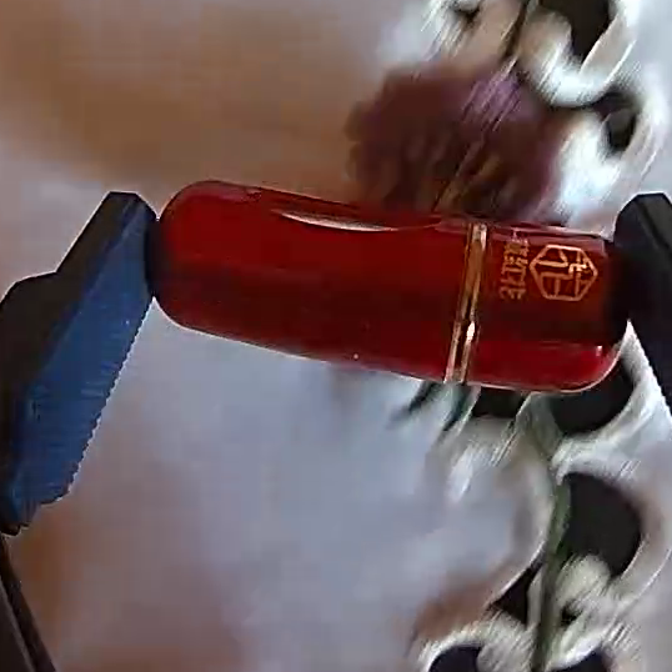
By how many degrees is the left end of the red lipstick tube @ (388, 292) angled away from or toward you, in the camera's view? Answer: 3 deg away.
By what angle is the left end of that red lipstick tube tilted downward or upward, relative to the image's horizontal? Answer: 10 deg up.
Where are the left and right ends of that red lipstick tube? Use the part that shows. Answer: (155, 242) and (624, 322)
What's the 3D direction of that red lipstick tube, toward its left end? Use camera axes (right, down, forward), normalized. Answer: (-0.98, -0.19, 0.11)
